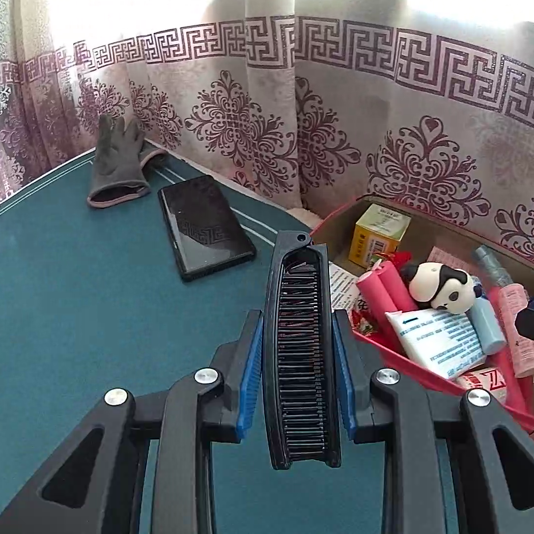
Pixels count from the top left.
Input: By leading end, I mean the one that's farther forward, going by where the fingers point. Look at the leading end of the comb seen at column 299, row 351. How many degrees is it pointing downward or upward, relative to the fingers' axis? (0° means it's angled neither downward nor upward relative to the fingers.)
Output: Upward by 36 degrees.
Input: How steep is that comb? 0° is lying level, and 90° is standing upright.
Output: 8 degrees.
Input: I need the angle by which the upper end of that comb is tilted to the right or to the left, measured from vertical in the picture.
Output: To the left by 1 degree.
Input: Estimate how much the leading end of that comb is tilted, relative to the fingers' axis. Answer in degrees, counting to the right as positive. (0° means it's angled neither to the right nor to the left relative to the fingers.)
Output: -1
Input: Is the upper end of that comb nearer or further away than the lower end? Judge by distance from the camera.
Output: Further away.
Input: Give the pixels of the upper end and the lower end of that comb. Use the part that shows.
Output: column 297, row 230 and column 301, row 469
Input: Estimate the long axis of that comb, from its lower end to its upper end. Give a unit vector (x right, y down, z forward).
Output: x=0.05, y=-0.83, z=0.55
